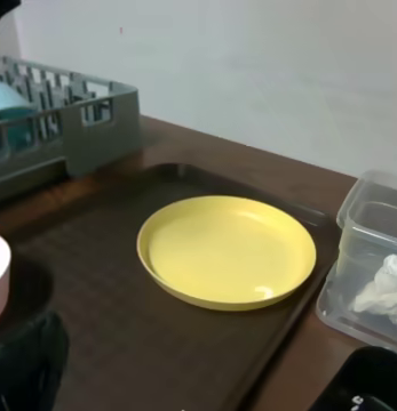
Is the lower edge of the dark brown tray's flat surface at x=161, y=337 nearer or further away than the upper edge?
nearer
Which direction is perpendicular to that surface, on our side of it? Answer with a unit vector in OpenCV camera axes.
[0.01, -0.86, -0.52]
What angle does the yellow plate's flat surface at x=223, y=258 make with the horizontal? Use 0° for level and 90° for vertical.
2°
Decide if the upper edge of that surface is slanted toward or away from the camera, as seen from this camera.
away from the camera
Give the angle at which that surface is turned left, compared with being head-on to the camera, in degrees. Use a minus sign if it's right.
-5
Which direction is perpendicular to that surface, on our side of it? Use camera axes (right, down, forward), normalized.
[0.02, -0.85, -0.53]
